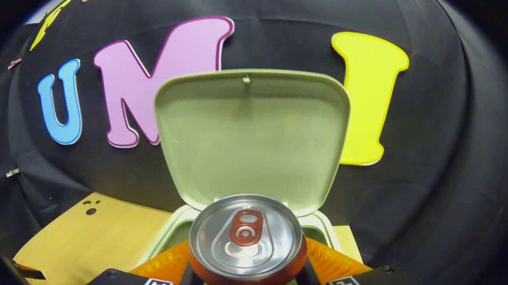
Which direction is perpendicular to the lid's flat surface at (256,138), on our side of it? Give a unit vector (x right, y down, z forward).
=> (-0.09, 0.44, -0.89)
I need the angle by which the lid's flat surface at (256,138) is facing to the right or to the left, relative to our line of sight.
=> left by 5°
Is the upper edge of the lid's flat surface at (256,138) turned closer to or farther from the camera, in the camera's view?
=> closer
